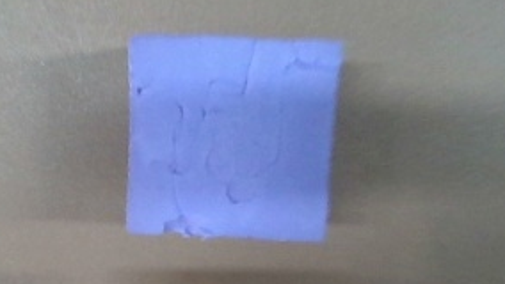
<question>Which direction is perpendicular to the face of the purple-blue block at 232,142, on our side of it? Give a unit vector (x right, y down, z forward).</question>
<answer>[0.14, 0.07, -0.99]</answer>
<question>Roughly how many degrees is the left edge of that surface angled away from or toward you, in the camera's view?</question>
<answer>Toward by 6°.</answer>
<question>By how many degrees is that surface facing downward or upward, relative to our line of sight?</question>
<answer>Down by 4°.</answer>
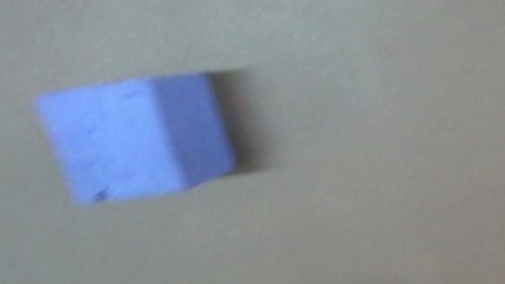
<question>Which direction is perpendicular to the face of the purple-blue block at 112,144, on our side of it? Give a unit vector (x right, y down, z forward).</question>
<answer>[-0.39, 0.19, -0.90]</answer>
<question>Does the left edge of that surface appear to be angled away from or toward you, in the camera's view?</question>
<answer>Away.</answer>
